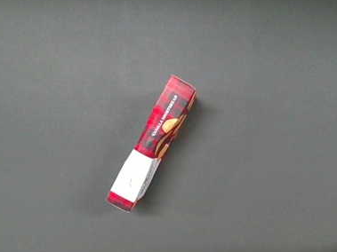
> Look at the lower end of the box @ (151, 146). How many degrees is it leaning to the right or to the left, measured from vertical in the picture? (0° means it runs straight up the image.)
Left by 27 deg.
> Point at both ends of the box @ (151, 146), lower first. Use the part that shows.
(119, 207) and (185, 81)
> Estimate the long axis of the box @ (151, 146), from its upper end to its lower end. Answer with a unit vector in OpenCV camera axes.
(-0.47, 0.88, 0.01)
